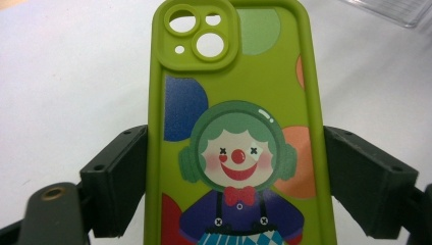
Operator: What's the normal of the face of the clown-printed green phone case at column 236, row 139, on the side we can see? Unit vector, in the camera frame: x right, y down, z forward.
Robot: (0.01, -0.17, -0.99)
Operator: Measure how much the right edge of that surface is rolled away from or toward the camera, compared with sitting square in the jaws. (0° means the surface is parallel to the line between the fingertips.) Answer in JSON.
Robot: {"direction": "none", "degrees": 0}
